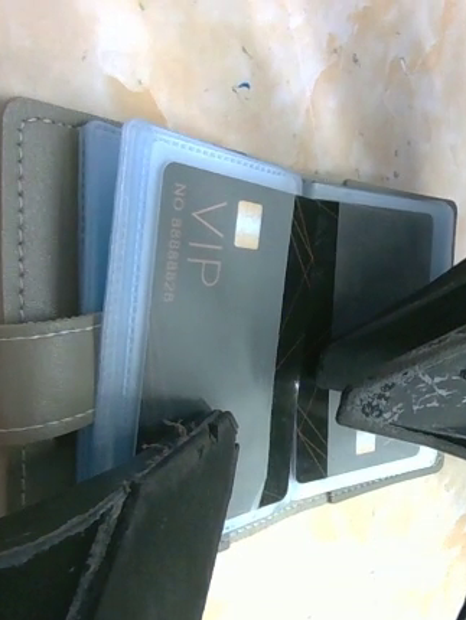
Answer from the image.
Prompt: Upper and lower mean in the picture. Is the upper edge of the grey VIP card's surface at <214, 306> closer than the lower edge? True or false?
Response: true

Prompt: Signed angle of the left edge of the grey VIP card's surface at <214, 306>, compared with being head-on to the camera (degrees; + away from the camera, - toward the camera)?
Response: -44

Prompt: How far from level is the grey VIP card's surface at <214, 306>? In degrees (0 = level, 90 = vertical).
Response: 5 deg

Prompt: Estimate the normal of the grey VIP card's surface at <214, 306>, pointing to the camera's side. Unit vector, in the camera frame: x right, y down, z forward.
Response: x=0.71, y=0.13, z=-0.69

